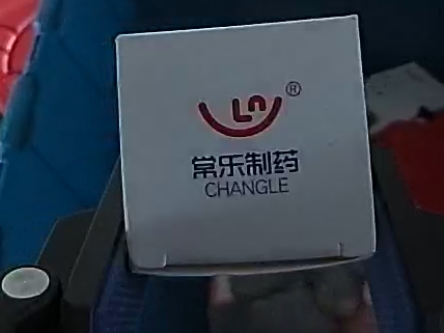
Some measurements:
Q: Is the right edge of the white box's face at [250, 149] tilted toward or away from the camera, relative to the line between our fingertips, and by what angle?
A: 4 deg toward
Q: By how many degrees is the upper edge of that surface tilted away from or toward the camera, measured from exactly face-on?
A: 2 deg toward
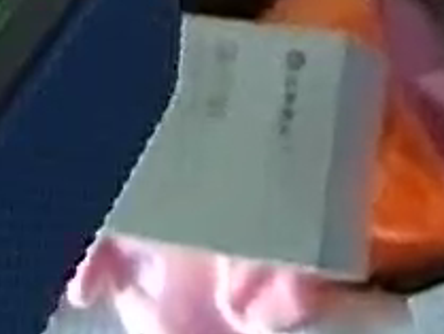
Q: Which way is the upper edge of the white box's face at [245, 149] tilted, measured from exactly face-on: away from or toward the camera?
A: away
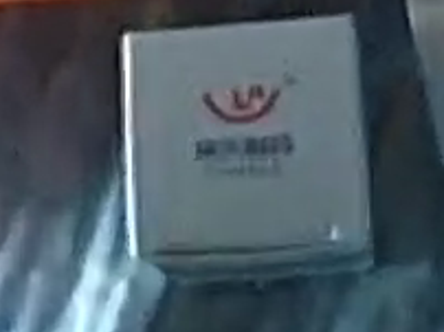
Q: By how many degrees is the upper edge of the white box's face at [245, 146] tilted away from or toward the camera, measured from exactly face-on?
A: 8 deg away
